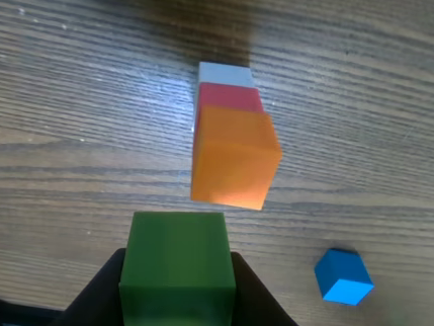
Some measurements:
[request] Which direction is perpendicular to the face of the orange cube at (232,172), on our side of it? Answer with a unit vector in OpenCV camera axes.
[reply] x=0.04, y=0.51, z=-0.86
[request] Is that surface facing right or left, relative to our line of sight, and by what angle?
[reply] 5 deg right
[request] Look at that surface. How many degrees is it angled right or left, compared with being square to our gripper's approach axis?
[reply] 0 deg
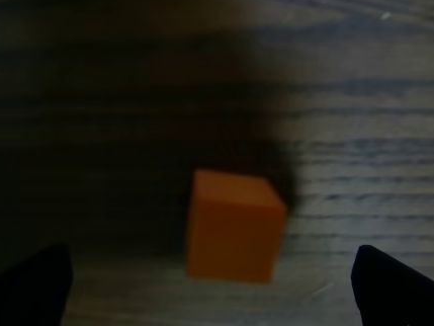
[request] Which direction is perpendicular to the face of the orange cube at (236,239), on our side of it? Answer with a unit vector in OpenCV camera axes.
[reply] x=0.09, y=0.29, z=-0.95
